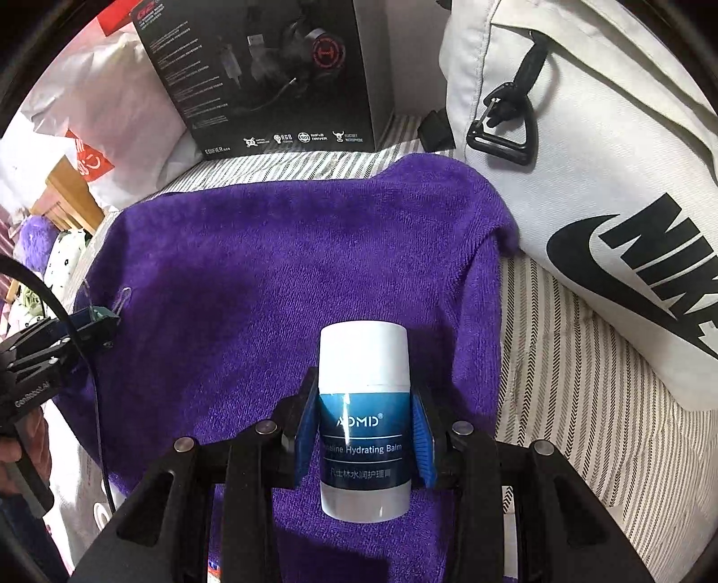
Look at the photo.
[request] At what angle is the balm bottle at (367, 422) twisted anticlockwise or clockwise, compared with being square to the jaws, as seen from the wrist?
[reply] 2° anticlockwise
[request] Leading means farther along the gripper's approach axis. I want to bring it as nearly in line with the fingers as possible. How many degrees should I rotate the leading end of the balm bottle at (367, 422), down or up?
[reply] turn it 56° down
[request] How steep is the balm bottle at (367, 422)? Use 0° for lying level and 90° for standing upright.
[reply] 7°
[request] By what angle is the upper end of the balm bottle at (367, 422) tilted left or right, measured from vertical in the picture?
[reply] 1° left
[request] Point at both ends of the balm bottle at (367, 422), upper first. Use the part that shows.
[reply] (364, 320) and (369, 522)
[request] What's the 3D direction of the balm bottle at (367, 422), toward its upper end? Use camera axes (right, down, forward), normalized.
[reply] (-0.01, -0.92, 0.38)
